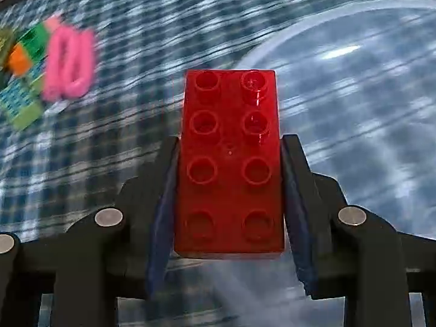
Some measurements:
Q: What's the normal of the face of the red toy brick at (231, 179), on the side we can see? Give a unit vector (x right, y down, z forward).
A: (-0.05, -0.32, -0.95)
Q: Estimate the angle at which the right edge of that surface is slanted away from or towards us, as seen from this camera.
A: 1° towards us.
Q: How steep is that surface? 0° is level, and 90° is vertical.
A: 20°.
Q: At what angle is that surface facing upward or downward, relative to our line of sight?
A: 16° upward.
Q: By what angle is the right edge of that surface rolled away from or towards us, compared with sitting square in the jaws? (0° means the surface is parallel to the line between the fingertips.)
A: 1° towards us.
